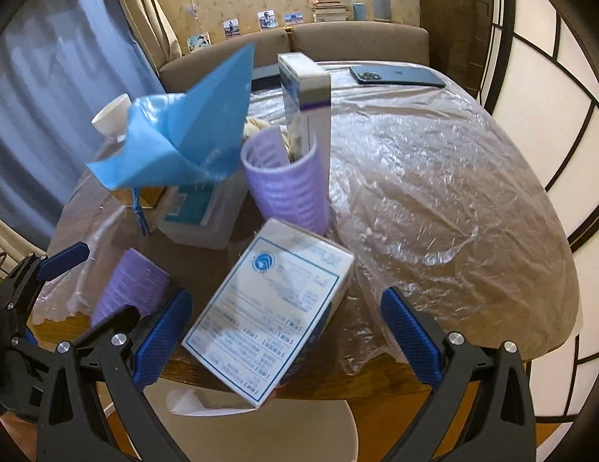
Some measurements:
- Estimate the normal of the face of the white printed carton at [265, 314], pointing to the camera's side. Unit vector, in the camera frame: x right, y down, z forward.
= x=-0.14, y=-0.49, z=-0.86
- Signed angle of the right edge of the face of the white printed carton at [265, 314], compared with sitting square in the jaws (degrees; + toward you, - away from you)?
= 11
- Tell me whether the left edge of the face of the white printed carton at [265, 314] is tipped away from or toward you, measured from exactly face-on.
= Away.
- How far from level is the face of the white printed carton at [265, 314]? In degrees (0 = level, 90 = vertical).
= 0 deg.
